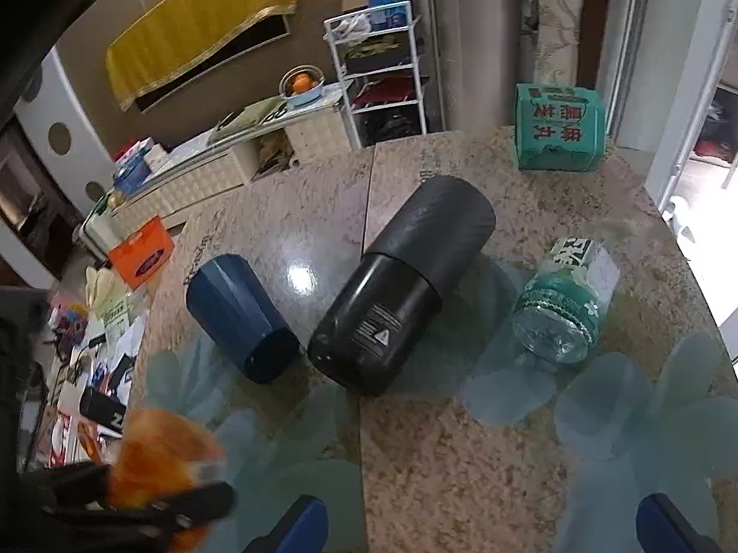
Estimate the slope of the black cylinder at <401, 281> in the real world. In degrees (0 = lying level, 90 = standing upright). 5°.
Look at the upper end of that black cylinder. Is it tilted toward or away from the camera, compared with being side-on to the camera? Away.
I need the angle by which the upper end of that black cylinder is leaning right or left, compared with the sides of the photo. 33° right.
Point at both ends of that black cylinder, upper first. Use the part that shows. <470, 184> and <341, 384>
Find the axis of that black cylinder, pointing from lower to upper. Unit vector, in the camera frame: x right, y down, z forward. [0.52, -0.78, 0.34]
